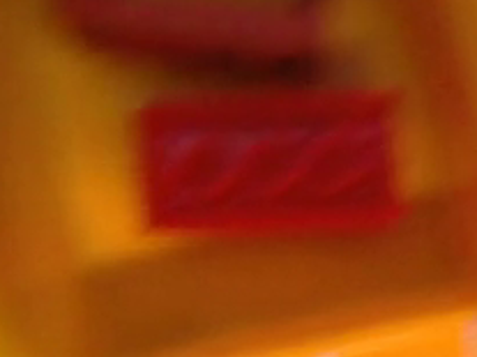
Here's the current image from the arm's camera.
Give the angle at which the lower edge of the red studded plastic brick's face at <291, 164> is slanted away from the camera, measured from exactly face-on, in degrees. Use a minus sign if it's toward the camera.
1
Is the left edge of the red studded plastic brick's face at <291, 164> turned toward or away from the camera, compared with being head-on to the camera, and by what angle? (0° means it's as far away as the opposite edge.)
0 degrees
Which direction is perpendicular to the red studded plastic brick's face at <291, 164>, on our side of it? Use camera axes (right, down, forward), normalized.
x=-0.05, y=0.02, z=-1.00
